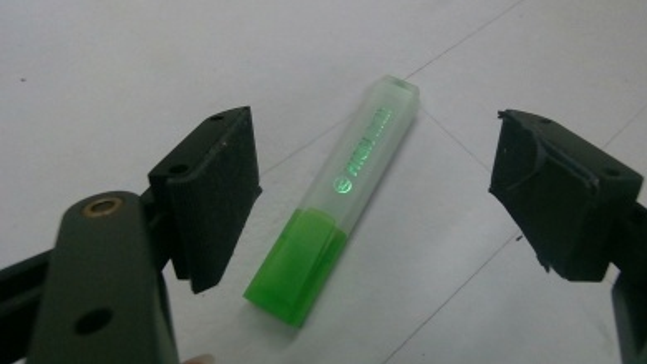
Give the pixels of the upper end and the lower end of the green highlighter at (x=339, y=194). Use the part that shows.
(x=404, y=80) and (x=271, y=314)
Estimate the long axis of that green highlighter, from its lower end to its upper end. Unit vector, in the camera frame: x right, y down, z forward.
[0.49, -0.82, 0.31]
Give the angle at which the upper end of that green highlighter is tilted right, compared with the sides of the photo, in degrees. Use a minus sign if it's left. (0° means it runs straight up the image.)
30
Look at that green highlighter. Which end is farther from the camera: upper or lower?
Upper.
